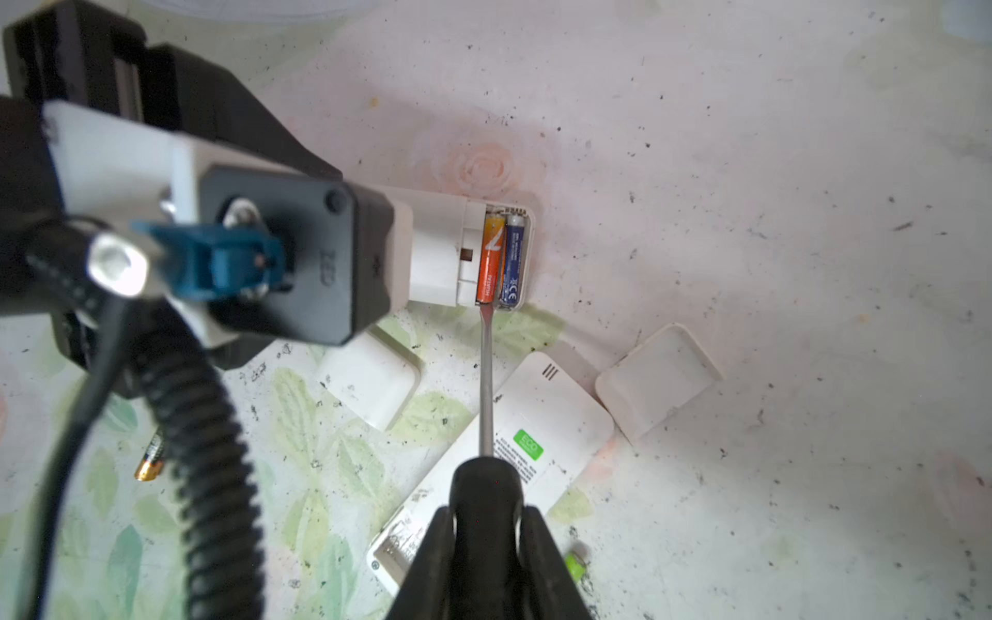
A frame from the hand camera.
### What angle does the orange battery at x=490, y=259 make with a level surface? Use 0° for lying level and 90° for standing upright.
15°

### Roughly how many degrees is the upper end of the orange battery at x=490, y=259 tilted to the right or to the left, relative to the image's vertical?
Right by 7°

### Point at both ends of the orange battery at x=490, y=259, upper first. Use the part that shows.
x=496, y=212 and x=484, y=305

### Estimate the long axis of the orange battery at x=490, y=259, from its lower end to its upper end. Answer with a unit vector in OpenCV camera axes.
x=0.14, y=-0.99, z=-0.09

